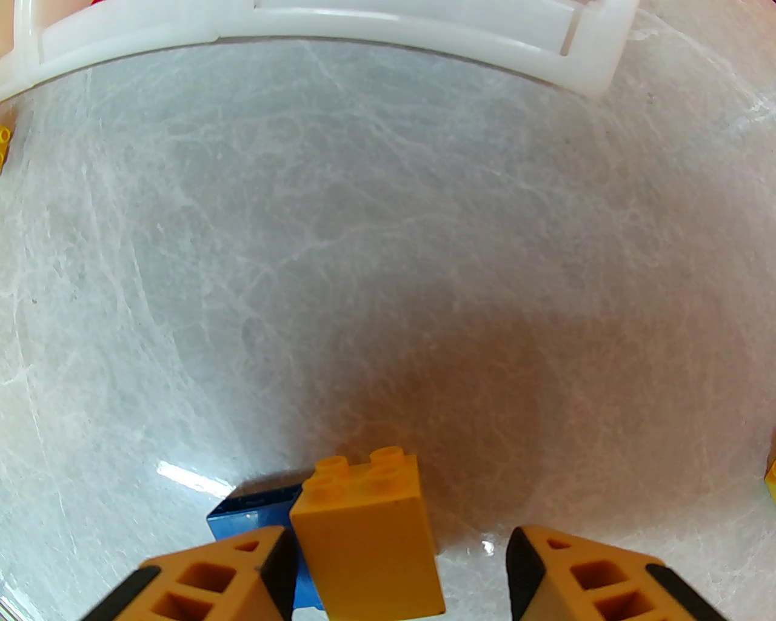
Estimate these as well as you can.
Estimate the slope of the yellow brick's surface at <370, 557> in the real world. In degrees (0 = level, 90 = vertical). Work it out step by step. Normal (right, down, forward): (0.00, -0.04, -1.00)
Up: (-0.02, -0.05, -1.00)
Result: 2 deg.
